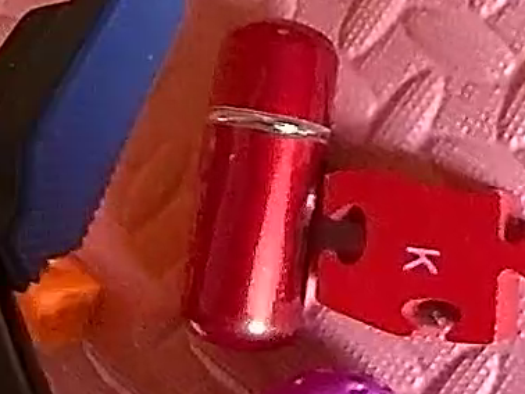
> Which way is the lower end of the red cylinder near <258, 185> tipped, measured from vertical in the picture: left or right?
left
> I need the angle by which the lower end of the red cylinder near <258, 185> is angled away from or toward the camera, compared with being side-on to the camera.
1° away from the camera
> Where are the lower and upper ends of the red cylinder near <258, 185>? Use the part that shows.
<237, 348> and <283, 20>
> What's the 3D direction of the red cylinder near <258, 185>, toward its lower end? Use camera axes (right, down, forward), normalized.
[-0.15, 0.99, 0.03]
